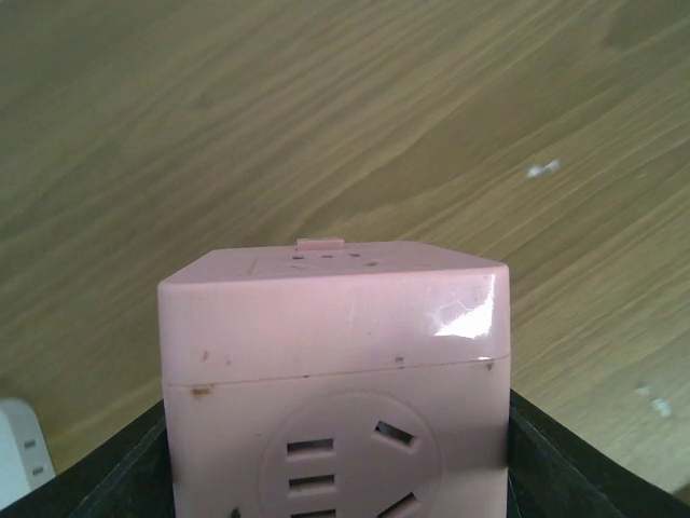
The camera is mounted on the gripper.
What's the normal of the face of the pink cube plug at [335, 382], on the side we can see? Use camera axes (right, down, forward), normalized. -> [0.12, 0.05, -0.99]
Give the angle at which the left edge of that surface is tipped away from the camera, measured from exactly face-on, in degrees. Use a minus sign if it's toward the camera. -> -6
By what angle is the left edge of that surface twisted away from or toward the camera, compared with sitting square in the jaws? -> 7 degrees toward
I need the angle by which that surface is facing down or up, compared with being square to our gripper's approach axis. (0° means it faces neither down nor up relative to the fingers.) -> 22 degrees up
